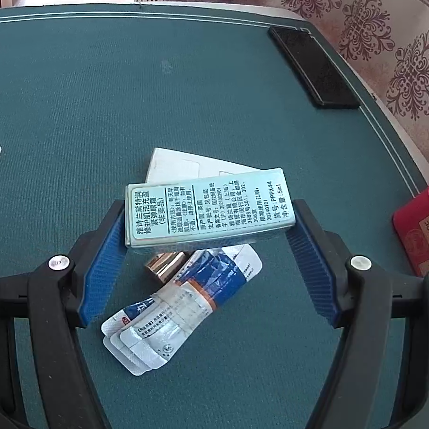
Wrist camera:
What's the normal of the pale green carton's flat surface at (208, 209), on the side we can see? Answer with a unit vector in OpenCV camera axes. (0.05, -0.33, -0.94)
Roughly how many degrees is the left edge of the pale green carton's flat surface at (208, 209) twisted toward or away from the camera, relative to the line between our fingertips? 1 degree toward.
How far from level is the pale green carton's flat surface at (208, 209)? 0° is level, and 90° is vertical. 13 degrees.
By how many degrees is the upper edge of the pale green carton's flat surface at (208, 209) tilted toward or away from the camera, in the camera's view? 20 degrees away.
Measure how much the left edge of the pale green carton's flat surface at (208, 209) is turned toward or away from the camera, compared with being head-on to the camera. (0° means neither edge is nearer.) 2 degrees toward.
